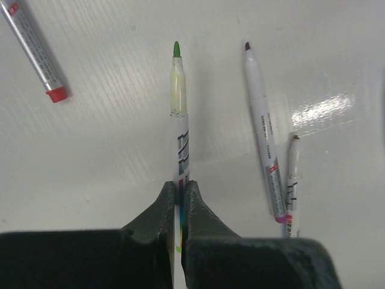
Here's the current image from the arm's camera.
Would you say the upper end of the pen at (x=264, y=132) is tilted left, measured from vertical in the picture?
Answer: yes
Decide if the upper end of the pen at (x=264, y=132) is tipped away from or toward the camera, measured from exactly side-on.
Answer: toward the camera
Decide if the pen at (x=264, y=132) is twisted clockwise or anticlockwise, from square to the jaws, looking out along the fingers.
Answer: anticlockwise
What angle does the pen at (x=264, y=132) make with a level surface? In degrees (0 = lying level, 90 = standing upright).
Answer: 3 deg
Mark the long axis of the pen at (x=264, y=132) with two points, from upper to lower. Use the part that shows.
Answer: (x=247, y=42) and (x=281, y=223)
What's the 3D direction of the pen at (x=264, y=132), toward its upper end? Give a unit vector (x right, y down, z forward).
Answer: [-0.28, -0.91, -0.32]
